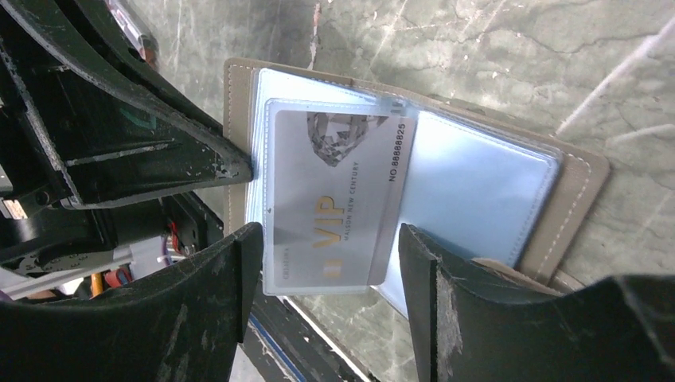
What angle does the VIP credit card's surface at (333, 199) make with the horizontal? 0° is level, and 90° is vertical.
56°
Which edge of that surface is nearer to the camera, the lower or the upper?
the upper edge
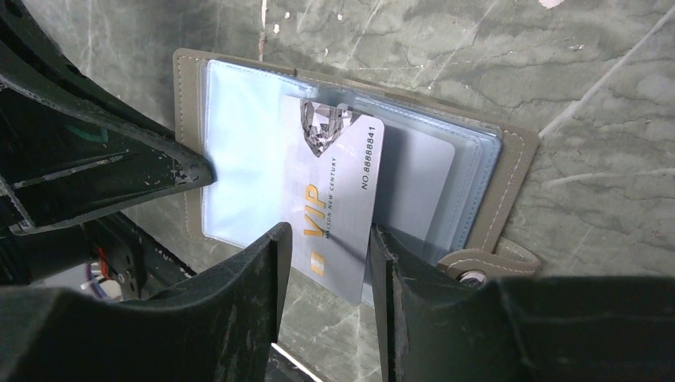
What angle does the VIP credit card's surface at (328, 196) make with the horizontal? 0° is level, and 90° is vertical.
3°
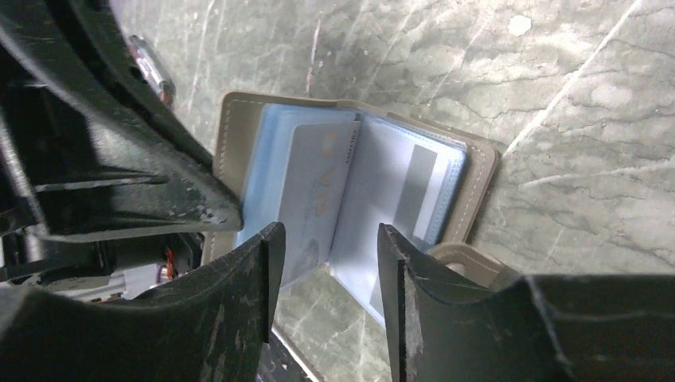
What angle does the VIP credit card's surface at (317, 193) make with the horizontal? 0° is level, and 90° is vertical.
80°
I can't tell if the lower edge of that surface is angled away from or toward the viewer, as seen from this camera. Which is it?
away from the viewer
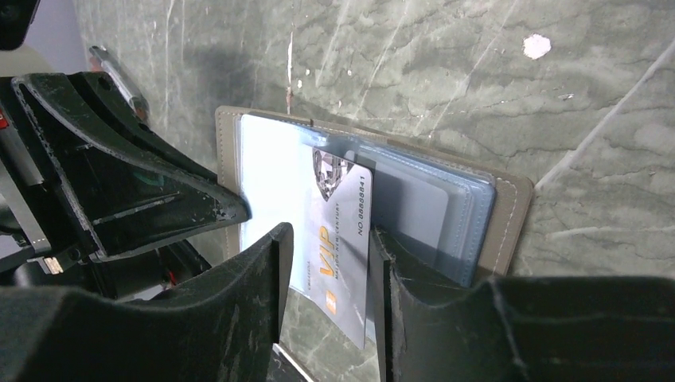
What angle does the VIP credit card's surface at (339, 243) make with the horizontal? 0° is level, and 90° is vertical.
3°
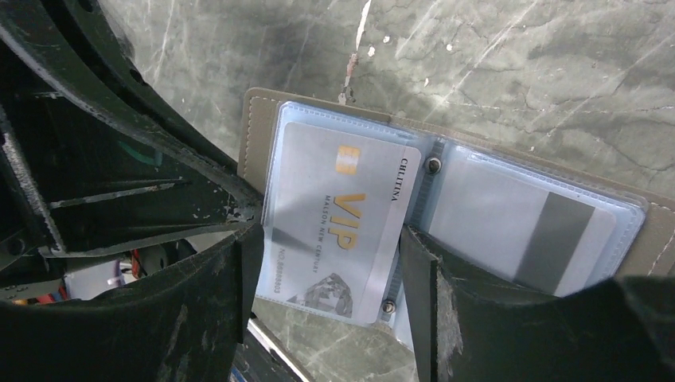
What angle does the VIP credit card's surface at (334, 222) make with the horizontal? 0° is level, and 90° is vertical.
32°
